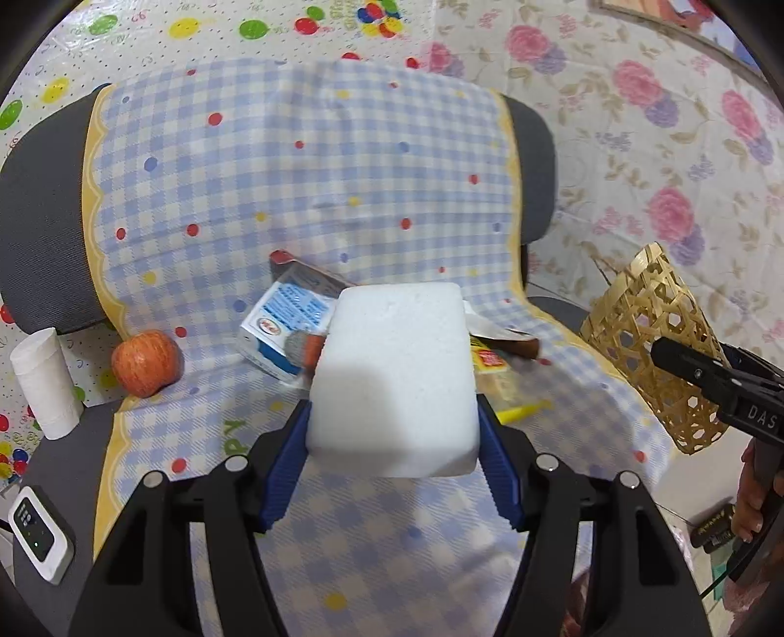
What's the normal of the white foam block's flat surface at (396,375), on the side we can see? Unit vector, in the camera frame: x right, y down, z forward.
[-0.06, -0.75, -0.65]
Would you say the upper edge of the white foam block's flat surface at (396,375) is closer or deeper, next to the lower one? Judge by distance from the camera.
Deeper
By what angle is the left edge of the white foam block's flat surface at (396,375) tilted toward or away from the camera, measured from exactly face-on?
4 degrees away from the camera
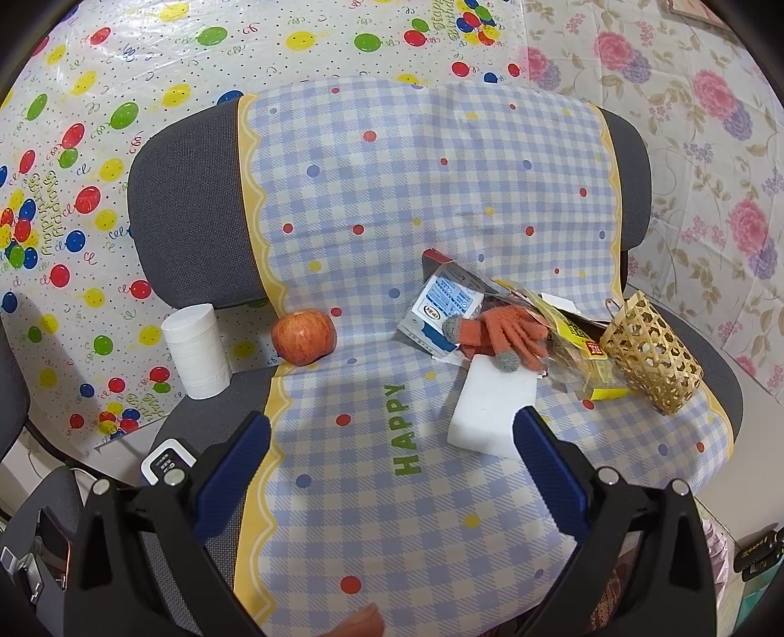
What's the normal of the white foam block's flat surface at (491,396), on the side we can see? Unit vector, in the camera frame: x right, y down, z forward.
[-0.01, -0.82, -0.57]
